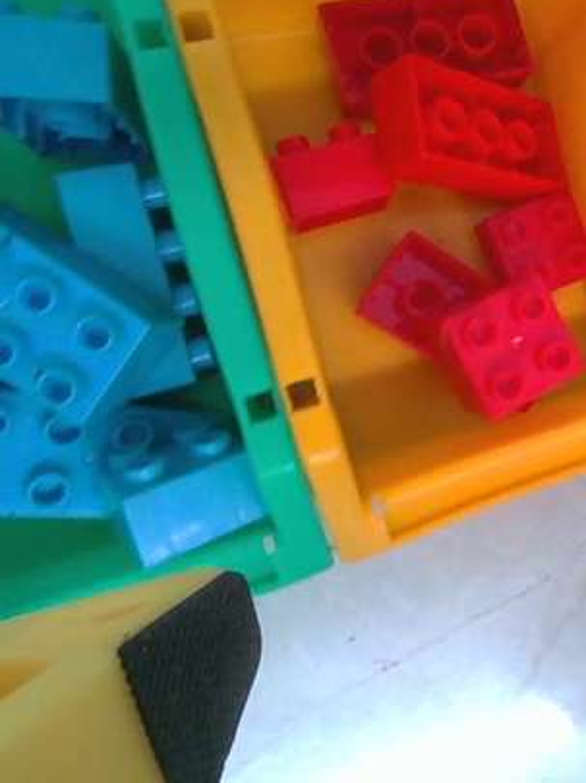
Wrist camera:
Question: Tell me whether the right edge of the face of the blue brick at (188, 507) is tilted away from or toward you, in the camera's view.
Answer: away

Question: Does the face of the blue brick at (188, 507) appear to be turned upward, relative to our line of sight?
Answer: no

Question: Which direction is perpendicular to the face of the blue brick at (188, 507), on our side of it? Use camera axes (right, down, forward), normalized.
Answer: x=0.33, y=0.15, z=-0.93

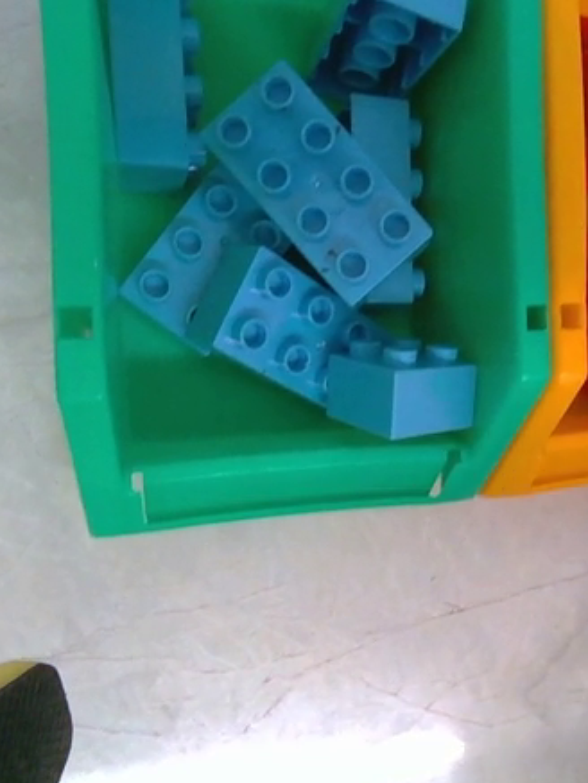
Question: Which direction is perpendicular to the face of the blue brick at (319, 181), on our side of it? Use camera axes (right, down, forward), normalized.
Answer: x=-0.09, y=0.01, z=-1.00

